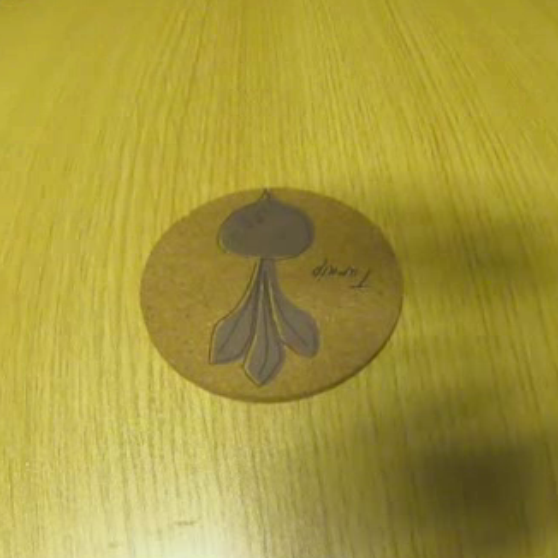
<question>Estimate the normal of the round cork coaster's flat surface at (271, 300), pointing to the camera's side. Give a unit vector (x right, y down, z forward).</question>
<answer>x=0.00, y=-0.51, z=-0.86</answer>
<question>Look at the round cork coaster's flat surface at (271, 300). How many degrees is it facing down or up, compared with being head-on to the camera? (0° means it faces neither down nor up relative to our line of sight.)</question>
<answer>Up by 28°.</answer>
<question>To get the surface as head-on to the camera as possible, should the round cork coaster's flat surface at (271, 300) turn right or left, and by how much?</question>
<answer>Turn it right by 1°.</answer>
